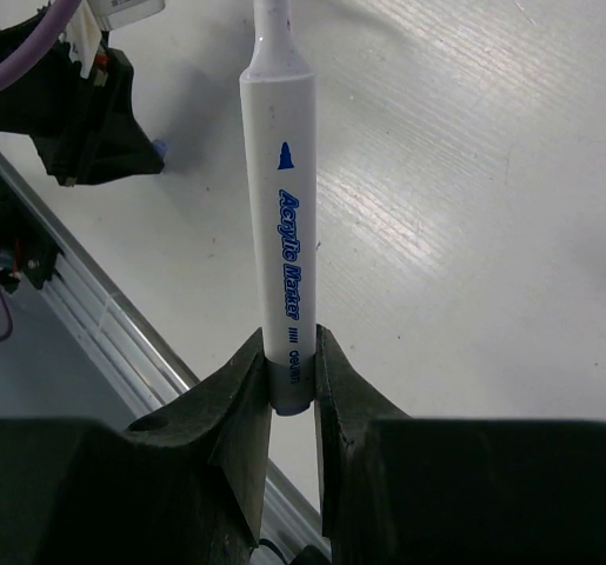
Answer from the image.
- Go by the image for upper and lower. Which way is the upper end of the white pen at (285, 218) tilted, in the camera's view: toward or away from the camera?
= toward the camera
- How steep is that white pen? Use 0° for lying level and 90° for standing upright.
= 20°
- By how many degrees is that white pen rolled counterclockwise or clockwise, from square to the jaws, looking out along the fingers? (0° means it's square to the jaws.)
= 0°
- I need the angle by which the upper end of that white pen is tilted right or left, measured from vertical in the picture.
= 2° left
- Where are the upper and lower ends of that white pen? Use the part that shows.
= (278, 0) and (293, 414)
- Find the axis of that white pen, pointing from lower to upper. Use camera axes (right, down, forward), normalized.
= (-0.01, -0.81, -0.59)
